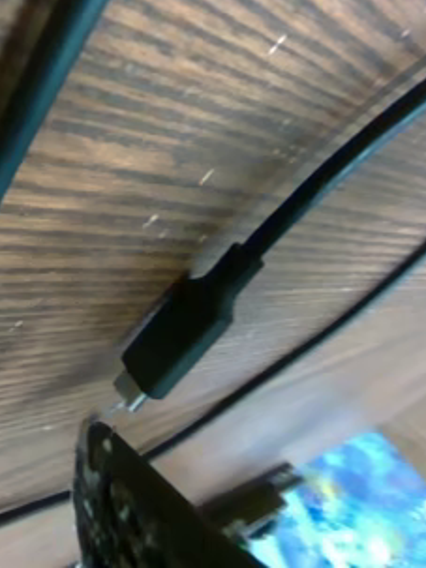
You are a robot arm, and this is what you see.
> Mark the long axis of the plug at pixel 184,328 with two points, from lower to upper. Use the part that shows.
122,403 and 249,250
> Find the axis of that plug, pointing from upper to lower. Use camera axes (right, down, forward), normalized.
(-0.60, 0.77, 0.22)
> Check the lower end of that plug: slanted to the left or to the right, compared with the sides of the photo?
left
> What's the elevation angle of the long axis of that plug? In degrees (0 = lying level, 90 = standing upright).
6 degrees
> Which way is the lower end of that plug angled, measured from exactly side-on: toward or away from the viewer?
away
